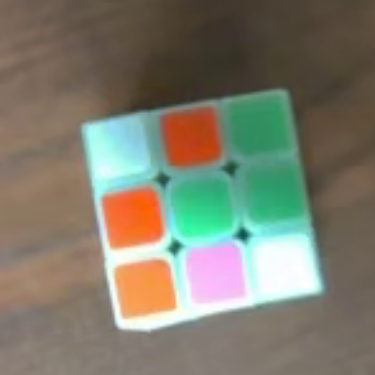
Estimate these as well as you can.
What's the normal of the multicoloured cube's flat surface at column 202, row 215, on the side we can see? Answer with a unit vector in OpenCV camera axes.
[-0.07, -0.15, -0.99]
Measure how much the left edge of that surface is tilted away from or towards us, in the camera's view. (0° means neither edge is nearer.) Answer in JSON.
{"direction": "away", "degrees": 3}
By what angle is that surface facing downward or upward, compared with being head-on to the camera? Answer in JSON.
{"direction": "up", "degrees": 7}
